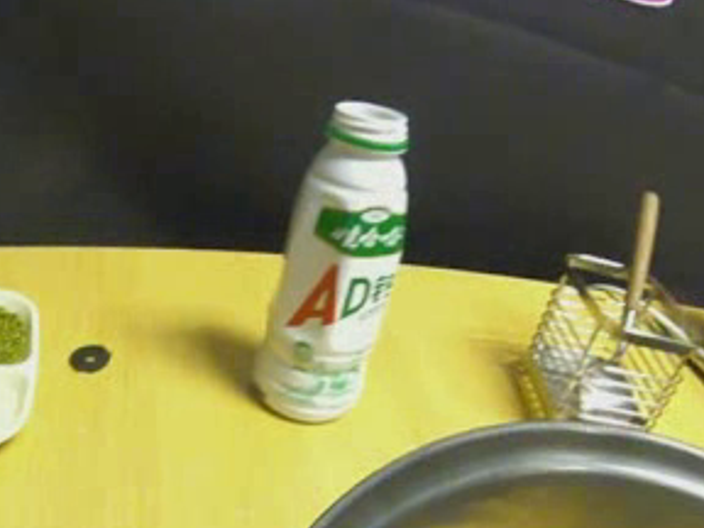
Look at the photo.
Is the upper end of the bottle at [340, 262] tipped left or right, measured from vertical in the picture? right
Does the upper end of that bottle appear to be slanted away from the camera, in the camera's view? no
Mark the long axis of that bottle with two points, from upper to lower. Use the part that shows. [373, 103] and [300, 420]
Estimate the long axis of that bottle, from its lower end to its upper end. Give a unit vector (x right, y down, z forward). x=0.21, y=-0.92, z=-0.33
